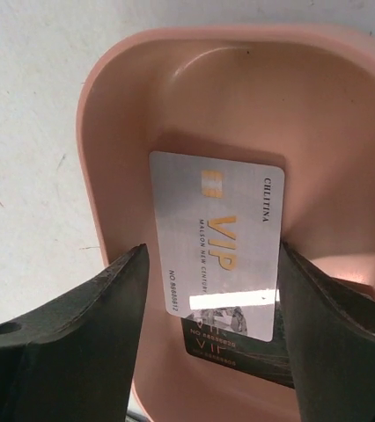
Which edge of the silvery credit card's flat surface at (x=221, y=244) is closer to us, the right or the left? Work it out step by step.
Normal (right, down, forward): [-0.41, 0.45, -0.79]
Result: Right

